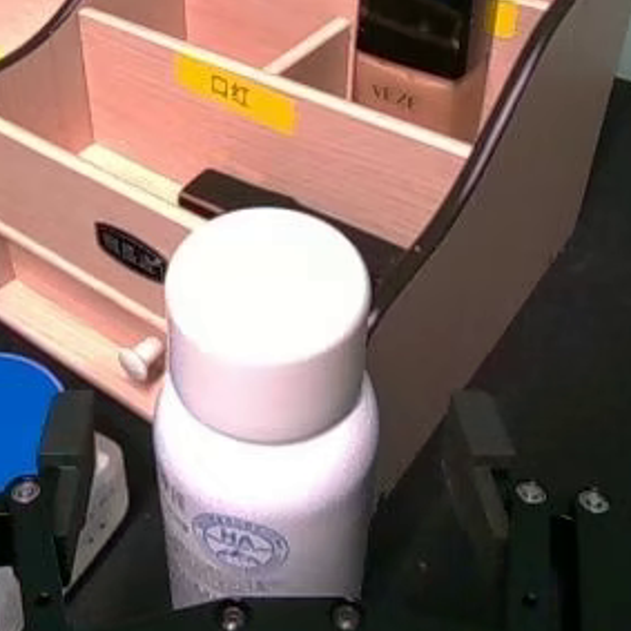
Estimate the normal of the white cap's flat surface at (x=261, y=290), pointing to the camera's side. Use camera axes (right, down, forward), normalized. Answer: x=0.07, y=-0.57, z=-0.82
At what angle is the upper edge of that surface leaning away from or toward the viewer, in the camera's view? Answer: Away by 37°.
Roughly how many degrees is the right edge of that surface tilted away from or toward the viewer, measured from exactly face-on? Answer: Away by 1°.
